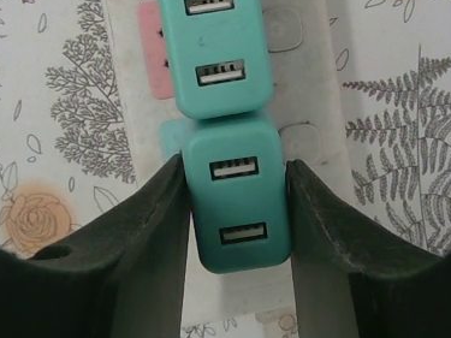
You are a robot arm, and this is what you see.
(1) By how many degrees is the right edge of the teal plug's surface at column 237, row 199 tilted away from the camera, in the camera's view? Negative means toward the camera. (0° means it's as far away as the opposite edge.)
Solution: 5
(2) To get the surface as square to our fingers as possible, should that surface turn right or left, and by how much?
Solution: Turn it left by 8 deg.
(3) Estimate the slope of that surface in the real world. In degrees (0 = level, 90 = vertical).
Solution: 1 deg.
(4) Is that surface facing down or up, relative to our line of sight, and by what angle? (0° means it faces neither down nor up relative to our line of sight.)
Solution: Down by 17 deg.
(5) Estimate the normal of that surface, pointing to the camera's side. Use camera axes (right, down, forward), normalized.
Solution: (0.05, 0.23, -0.97)
